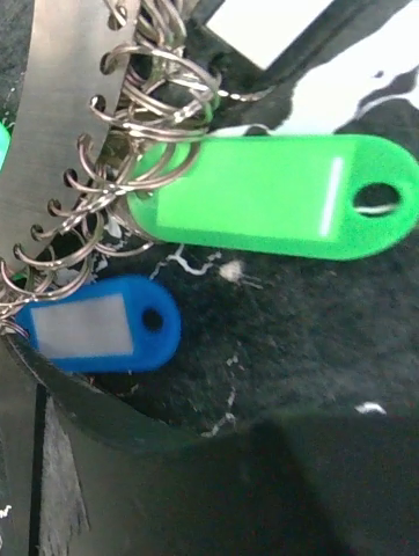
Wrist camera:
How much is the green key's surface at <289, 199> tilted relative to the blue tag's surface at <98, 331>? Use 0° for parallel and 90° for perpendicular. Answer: 9°
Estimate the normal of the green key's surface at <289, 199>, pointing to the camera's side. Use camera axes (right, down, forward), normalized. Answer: [-0.20, 0.21, -0.96]
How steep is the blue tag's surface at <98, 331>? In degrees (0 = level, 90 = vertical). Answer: 2°
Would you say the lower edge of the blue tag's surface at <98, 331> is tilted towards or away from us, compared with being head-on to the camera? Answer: Away
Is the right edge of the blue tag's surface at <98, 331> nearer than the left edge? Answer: Yes
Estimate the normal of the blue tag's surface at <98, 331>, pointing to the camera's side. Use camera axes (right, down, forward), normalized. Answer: [-0.34, 0.22, -0.91]
